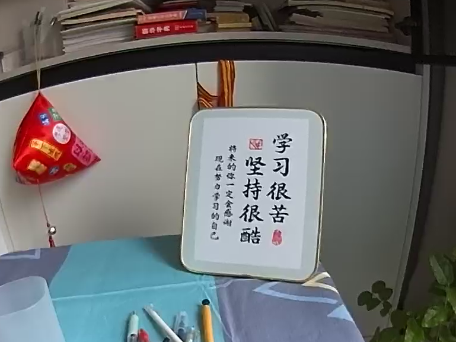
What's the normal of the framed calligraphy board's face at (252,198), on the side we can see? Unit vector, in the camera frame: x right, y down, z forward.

x=-0.24, y=-0.19, z=-0.95

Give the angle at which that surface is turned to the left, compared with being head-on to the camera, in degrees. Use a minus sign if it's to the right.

10

